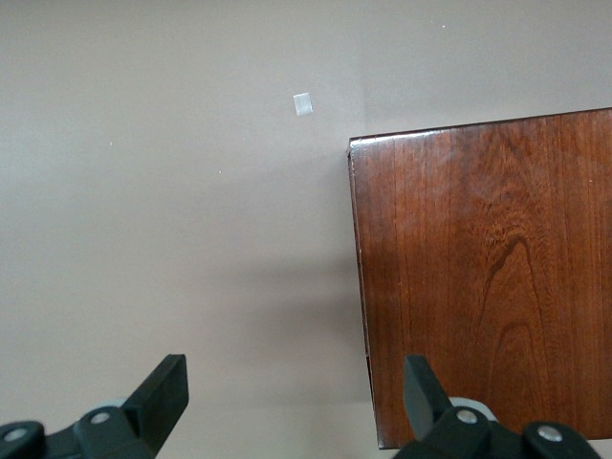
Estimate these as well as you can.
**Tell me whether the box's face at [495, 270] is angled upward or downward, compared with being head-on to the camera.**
Down

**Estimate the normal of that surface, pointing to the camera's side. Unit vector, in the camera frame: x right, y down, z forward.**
(-0.07, 0.15, -0.99)

